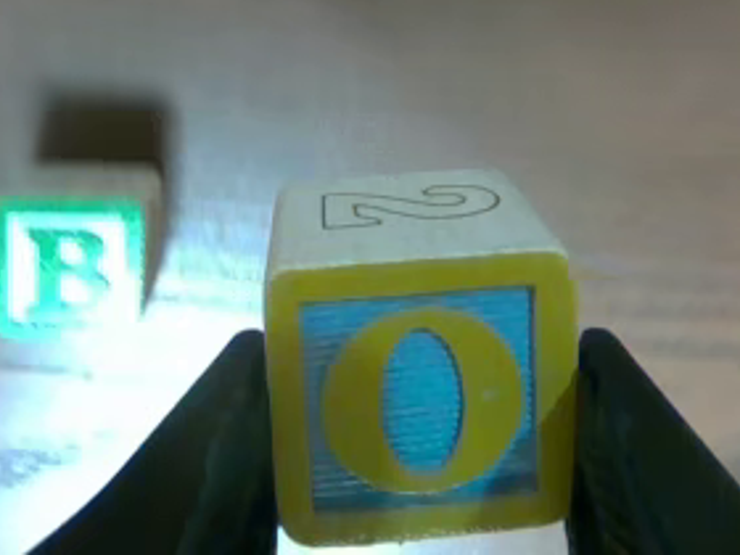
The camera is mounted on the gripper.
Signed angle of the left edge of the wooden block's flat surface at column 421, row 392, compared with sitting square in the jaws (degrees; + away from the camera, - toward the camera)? -5
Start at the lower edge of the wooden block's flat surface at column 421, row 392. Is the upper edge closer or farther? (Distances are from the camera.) Closer
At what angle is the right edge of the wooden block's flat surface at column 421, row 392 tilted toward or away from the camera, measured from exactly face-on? Away by 7°
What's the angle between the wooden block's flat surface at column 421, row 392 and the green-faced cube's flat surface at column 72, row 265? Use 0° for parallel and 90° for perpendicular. 8°
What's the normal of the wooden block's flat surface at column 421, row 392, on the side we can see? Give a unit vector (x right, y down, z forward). x=0.05, y=0.27, z=-0.96
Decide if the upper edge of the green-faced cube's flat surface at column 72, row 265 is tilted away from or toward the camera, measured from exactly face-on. Toward
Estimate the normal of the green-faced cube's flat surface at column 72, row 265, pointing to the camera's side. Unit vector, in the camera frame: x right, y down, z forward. x=0.13, y=0.37, z=-0.92
